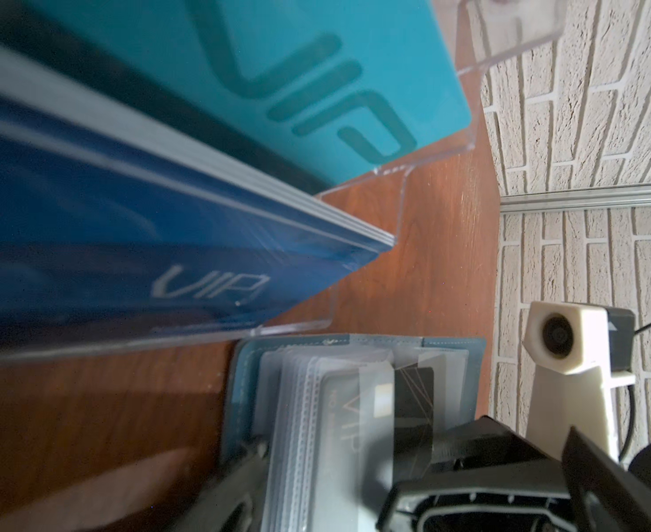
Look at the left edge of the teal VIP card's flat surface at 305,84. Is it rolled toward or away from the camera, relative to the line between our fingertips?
Toward.
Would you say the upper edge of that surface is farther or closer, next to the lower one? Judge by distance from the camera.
Closer.
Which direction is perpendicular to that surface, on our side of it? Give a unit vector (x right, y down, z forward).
(0.15, 0.95, -0.28)
